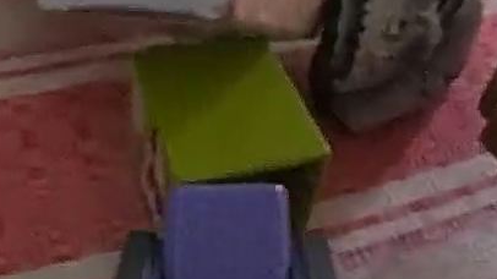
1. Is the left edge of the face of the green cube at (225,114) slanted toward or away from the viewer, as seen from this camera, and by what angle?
Toward by 10 deg.
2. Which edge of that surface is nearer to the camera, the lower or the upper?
Lower.
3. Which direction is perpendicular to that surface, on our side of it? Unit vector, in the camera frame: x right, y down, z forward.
(0.15, -0.64, -0.75)
